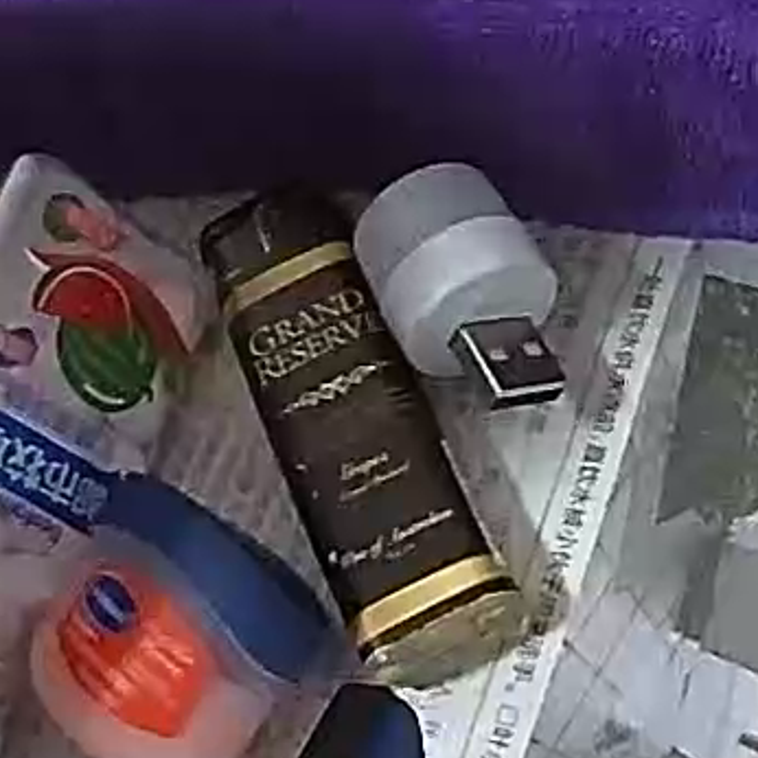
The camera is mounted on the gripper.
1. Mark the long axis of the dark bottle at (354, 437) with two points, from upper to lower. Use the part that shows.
(260, 195) and (458, 677)
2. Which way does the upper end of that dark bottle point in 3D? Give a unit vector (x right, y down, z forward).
(-0.34, -0.78, 0.53)
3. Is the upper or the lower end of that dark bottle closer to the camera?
lower
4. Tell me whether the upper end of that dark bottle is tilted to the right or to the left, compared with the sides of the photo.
left
